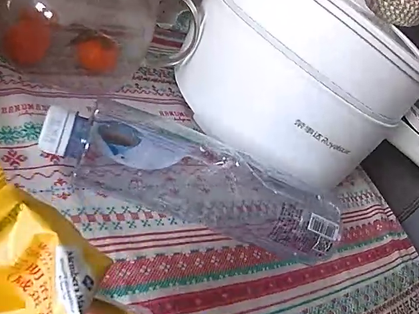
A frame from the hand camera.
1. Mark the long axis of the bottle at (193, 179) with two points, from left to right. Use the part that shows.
(43, 124) and (337, 245)
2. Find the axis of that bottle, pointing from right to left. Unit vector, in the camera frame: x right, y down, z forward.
[-0.89, -0.36, -0.27]
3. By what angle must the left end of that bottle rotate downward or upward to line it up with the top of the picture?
Turn it down by 22°.
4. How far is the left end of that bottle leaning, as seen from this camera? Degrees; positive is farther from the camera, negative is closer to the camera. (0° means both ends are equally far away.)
-17
